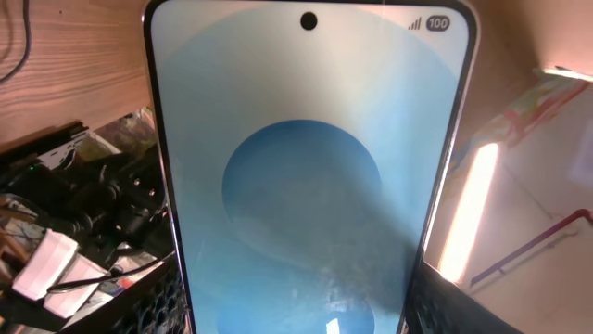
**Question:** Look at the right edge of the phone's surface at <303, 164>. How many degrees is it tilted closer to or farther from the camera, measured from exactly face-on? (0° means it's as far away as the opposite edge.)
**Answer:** 1 degree closer

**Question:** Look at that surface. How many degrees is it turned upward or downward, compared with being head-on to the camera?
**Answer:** 21 degrees down

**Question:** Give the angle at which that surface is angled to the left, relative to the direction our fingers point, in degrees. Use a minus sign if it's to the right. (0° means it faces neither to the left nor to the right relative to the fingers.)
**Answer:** 2

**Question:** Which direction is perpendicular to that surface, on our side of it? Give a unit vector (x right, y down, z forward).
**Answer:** (-0.03, 0.36, -0.93)

